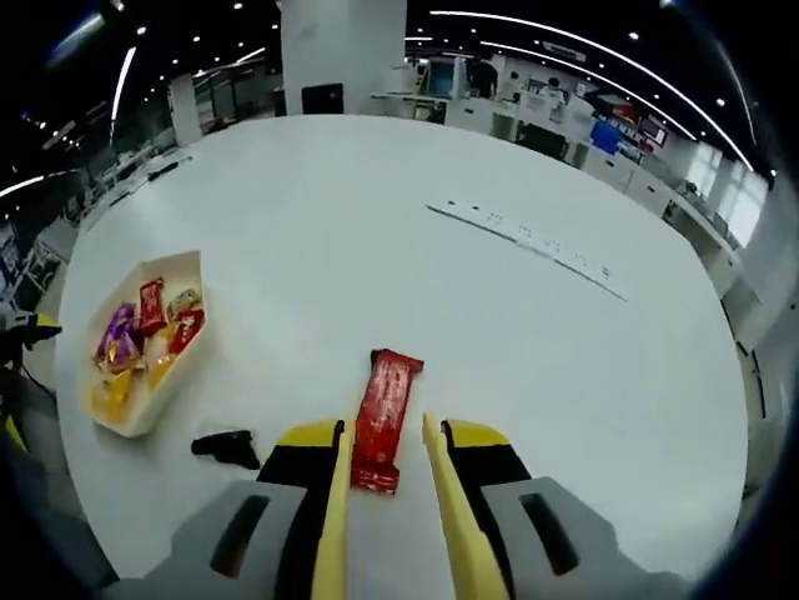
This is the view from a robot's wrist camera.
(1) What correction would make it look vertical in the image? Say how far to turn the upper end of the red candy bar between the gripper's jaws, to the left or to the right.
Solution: Turn it 10° left
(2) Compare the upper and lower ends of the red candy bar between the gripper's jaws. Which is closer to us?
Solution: Lower
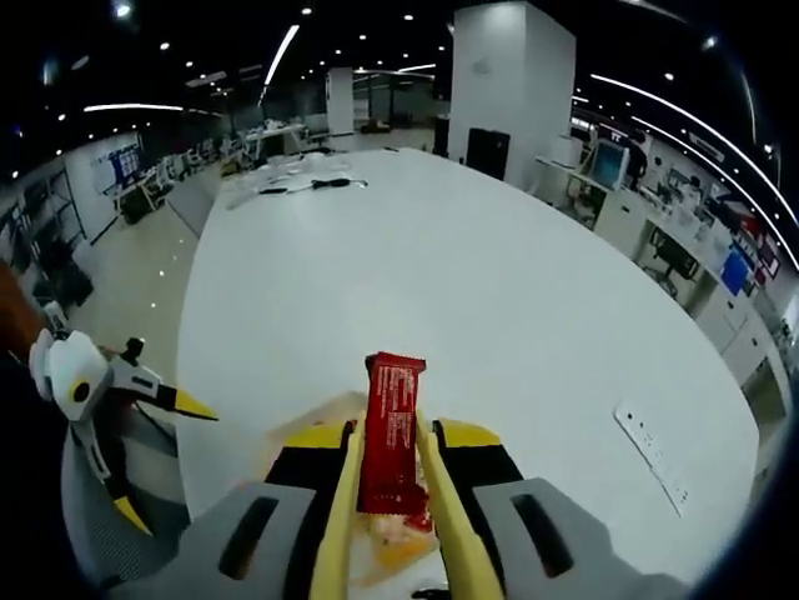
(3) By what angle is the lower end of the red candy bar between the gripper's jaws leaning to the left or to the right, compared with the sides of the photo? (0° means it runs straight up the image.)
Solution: 4° left
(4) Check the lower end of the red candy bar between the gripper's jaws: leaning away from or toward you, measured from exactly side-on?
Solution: Toward
